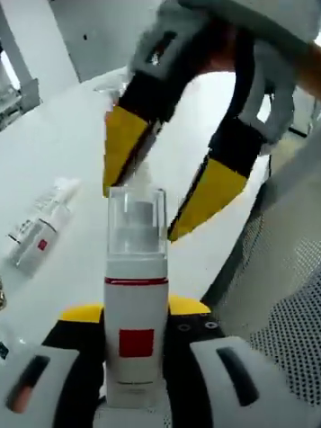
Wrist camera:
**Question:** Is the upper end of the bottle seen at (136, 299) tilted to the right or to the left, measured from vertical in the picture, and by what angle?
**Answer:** Right by 2 degrees.

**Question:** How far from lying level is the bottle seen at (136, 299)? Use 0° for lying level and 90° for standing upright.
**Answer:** 28 degrees.

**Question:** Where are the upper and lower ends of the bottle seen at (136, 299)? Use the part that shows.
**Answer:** (138, 187) and (130, 407)

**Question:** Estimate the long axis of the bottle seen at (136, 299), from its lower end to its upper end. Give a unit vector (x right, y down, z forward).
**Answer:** [-0.01, -0.99, 0.15]

